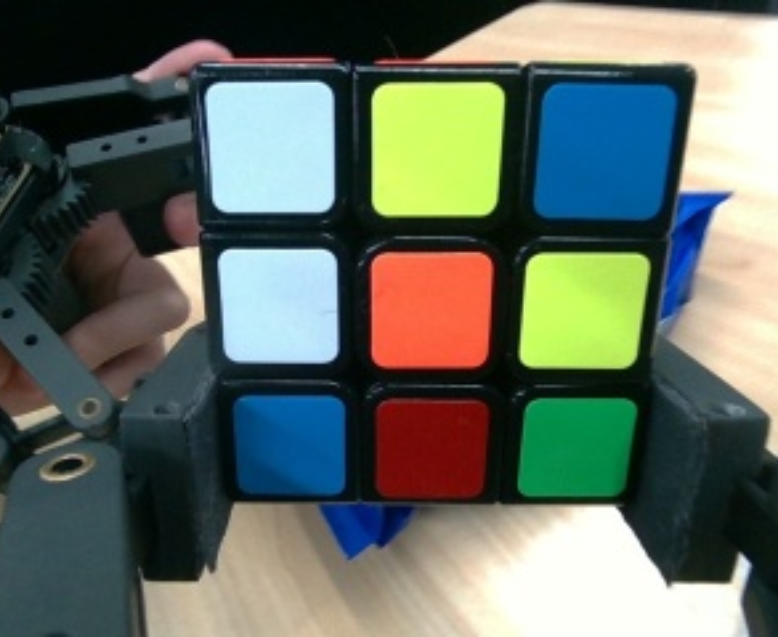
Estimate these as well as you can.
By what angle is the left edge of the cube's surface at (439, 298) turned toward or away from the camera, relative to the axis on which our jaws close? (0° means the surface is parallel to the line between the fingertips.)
away by 1 degree

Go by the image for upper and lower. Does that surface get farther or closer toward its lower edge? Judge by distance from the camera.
farther

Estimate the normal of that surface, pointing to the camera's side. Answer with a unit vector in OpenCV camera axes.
(0.03, 0.30, -0.95)

